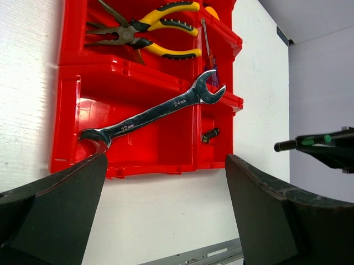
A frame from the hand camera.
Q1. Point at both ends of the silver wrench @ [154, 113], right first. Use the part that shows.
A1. [223, 81] and [82, 147]

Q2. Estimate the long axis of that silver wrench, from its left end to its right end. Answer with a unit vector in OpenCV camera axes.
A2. [0.87, -0.43, 0.23]

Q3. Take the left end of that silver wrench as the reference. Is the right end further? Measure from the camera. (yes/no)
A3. Yes

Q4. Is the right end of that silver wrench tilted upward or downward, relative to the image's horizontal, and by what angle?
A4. Up by 25°

